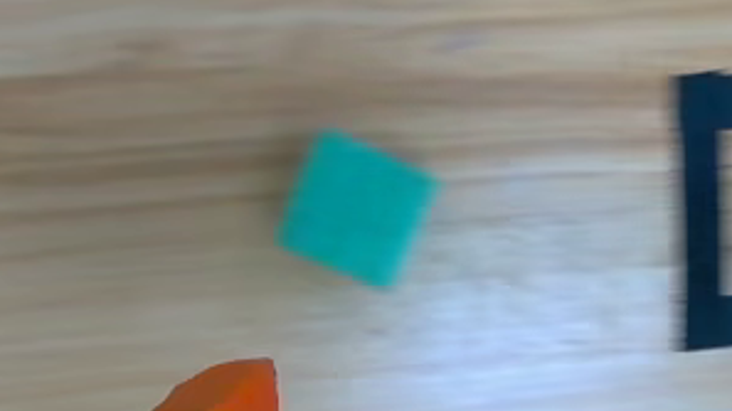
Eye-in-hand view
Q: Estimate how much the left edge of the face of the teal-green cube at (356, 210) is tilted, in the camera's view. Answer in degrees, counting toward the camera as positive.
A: 1
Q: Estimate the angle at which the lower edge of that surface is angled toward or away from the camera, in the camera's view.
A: 3 deg away.
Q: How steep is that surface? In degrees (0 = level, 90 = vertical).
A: 1 deg.
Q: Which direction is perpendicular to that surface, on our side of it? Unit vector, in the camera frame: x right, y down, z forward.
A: x=0.03, y=0.05, z=-1.00
